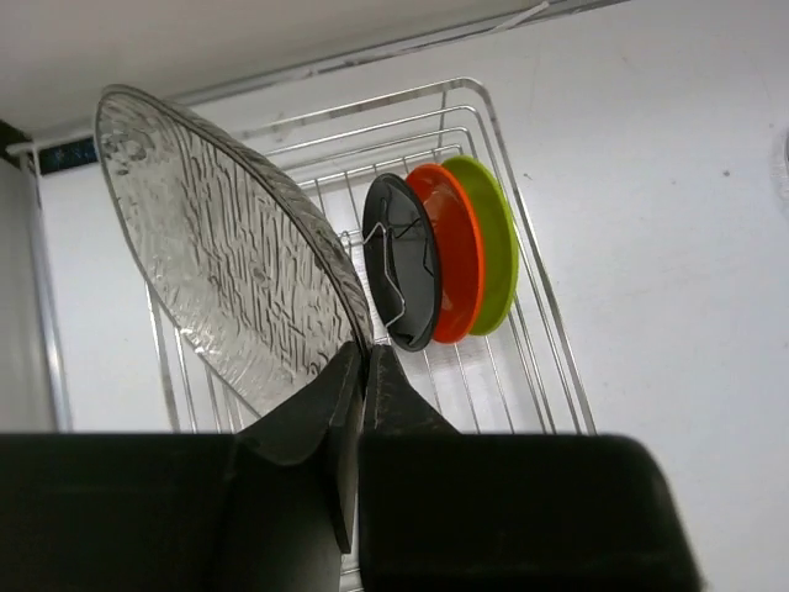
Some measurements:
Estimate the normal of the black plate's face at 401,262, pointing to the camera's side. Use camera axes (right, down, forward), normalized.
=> [-0.92, 0.18, -0.36]
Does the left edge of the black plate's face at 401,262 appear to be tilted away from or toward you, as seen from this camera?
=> away
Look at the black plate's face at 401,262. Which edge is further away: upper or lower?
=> lower
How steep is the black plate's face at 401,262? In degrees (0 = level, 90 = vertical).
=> 70°
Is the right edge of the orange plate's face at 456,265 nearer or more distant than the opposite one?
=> nearer
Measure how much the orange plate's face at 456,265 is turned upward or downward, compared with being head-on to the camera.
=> 8° down
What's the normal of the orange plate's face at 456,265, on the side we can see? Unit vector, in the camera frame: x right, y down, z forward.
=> [-0.92, 0.09, -0.37]
